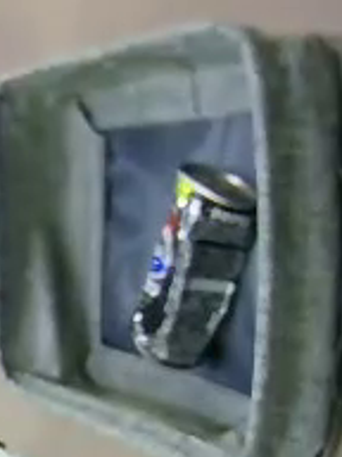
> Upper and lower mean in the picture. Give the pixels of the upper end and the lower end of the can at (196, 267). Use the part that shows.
(229, 171) and (159, 362)
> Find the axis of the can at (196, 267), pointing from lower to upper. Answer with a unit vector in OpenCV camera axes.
(0.33, -0.88, -0.34)
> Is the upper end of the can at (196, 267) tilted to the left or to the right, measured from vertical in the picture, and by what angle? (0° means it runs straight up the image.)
20° to the right
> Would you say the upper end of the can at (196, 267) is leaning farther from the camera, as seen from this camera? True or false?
false
